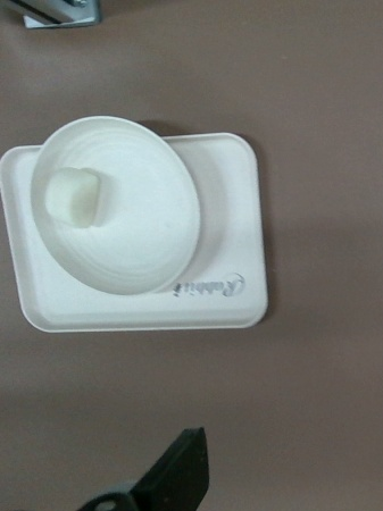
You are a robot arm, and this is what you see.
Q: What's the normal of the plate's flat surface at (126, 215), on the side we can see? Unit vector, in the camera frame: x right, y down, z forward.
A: x=-0.44, y=0.15, z=-0.89
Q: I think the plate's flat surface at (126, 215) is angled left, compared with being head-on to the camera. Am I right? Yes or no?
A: yes
